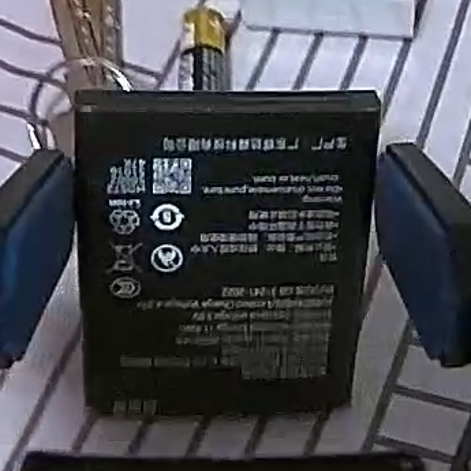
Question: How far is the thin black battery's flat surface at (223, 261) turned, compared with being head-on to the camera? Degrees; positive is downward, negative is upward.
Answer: 30

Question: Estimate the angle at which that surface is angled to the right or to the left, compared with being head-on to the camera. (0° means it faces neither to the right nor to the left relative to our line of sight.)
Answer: 0°

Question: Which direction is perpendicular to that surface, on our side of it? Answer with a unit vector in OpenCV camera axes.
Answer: (0.02, 0.48, -0.88)

